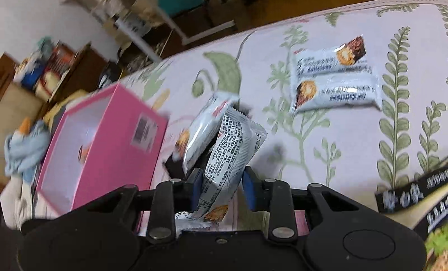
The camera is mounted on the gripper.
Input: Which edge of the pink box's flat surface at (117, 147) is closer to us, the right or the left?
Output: left
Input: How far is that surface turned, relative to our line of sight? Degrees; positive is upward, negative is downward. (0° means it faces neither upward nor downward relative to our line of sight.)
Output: 1
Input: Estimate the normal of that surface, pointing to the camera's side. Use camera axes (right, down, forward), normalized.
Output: (0.86, -0.06, -0.51)
